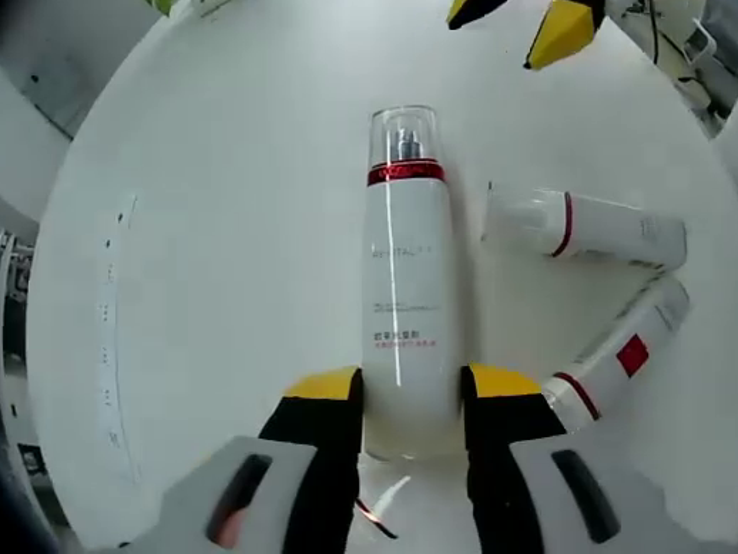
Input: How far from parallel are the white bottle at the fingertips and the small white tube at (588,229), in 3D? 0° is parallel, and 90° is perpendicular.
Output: 75°.
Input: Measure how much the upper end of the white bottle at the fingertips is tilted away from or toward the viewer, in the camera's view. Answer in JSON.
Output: {"direction": "away", "degrees": 16}
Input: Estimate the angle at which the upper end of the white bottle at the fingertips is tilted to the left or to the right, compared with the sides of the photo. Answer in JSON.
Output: {"direction": "left", "degrees": 3}
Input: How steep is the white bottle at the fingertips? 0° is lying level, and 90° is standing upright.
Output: 1°.
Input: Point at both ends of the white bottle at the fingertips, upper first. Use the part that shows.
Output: (399,108) and (417,457)
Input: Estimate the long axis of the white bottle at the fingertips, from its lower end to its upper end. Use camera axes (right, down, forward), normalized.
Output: [-0.01, -0.98, 0.22]
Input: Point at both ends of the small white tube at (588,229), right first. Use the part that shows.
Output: (687,246) and (486,214)
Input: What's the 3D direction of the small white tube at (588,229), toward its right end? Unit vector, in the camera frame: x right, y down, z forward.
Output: [0.92, 0.19, -0.34]
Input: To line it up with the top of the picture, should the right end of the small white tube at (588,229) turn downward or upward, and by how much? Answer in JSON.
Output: {"turn": "up", "degrees": 9}
